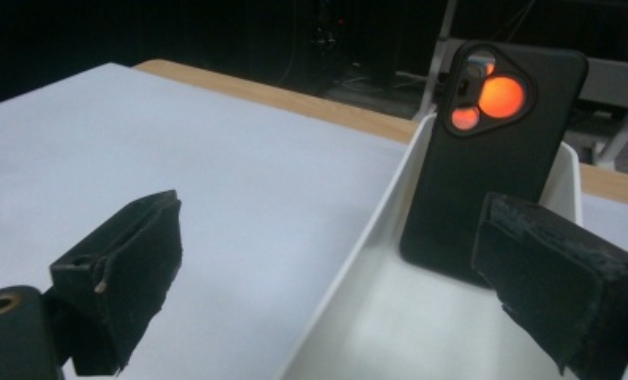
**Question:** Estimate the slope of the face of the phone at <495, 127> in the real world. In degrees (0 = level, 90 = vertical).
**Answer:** 69°.

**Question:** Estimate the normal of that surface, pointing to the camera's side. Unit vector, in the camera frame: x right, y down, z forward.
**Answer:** x=-0.32, y=0.27, z=-0.91

